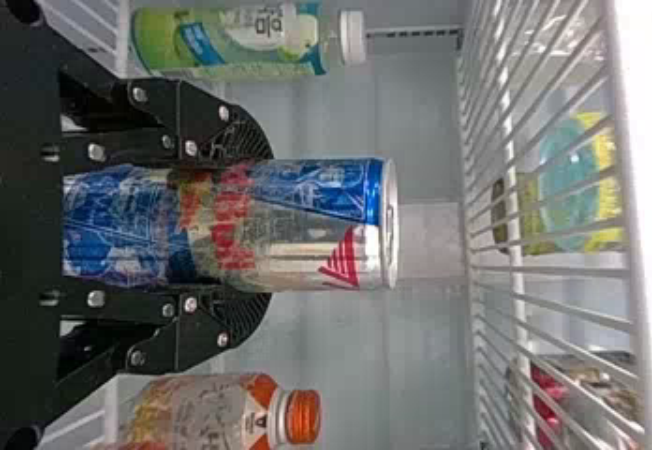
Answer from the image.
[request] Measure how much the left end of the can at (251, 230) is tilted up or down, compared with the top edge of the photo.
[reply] up by 2°
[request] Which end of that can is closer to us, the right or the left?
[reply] the right end
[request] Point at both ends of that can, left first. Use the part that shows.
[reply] (63, 224) and (398, 234)
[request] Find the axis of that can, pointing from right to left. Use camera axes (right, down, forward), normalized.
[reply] x=-0.98, y=-0.03, z=0.22
